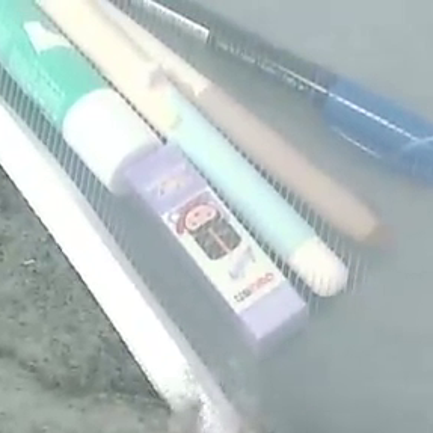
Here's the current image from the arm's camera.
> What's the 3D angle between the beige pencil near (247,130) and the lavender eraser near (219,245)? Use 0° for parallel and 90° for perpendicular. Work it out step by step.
Ends: right (378,242); left (101,5)
Axis, left to right (right, down, forward): [0.70, 0.61, -0.37]
Other ends: upper (144,153); lower (289,333)
Other axis, lower to upper: [-0.59, -0.71, 0.39]
Result: 8°
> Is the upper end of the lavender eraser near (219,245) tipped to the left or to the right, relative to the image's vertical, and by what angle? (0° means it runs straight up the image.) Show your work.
Ends: upper (144,153); lower (289,333)
Result: to the left by 39°
